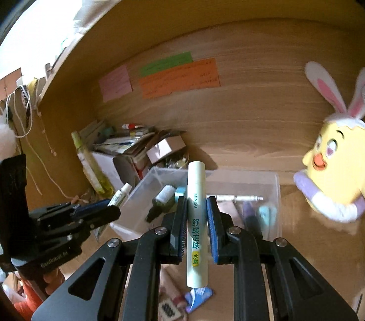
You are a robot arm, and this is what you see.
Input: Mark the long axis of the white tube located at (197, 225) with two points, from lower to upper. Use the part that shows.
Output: (196, 287) and (197, 161)
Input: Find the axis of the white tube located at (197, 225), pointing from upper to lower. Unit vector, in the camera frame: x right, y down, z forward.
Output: [-0.06, 0.86, -0.51]
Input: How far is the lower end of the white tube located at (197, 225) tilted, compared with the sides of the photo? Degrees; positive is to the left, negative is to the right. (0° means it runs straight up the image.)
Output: 1
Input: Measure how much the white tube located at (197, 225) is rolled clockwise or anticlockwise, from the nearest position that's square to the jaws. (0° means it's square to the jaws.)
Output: Clockwise by 1°
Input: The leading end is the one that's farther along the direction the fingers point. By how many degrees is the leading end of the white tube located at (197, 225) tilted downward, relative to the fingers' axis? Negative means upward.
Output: -46
